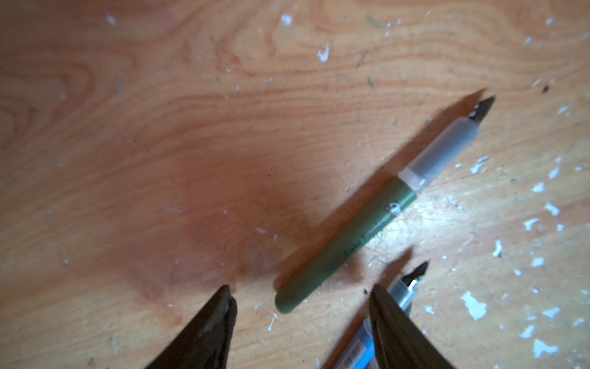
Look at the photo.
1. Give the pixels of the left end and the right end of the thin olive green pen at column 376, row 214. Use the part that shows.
column 276, row 308 and column 499, row 98
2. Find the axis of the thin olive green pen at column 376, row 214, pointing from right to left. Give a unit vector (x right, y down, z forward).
x=-0.67, y=0.70, z=0.25
